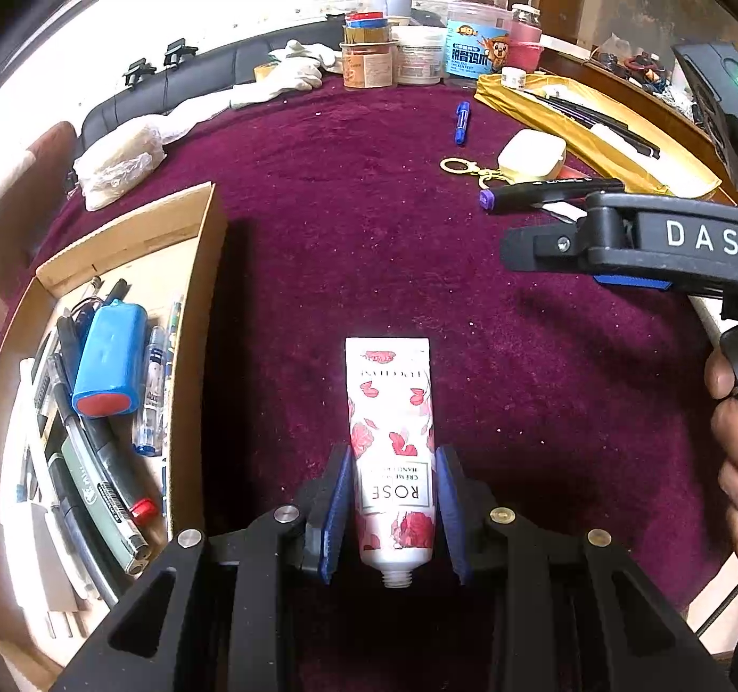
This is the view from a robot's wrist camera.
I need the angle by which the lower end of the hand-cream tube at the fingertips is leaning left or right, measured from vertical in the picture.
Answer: Right by 2 degrees
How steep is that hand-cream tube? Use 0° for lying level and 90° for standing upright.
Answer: 0 degrees
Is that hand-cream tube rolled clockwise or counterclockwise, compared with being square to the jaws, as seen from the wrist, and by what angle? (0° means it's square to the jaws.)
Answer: Counterclockwise by 2 degrees
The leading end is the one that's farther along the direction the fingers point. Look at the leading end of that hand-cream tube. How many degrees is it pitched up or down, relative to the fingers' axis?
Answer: Up by 48 degrees
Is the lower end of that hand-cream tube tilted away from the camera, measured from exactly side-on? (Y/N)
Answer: N
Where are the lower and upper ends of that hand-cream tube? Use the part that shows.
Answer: (399, 587) and (390, 334)
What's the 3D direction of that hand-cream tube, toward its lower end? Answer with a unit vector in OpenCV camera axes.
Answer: x=0.00, y=0.86, z=-0.51
